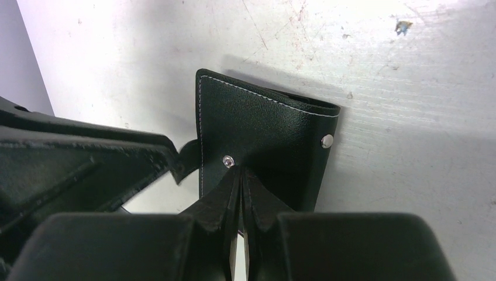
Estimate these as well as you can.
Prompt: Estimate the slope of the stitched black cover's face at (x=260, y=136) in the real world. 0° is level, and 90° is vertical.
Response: 4°

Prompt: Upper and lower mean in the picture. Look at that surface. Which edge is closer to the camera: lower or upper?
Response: upper

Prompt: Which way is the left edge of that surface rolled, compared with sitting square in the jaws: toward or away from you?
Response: away

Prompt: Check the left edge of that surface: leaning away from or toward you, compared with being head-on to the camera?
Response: away

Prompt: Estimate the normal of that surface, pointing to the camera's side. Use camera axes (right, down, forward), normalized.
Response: [-0.59, 0.33, -0.74]

